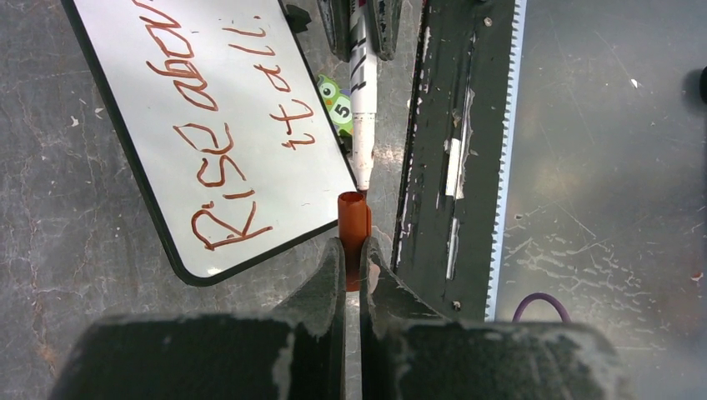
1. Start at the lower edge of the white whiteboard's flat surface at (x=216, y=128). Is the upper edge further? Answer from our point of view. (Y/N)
Y
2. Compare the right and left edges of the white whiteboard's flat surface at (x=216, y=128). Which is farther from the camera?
Right
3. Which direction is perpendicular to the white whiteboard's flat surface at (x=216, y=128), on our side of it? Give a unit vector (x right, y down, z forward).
(0.73, -0.31, -0.61)
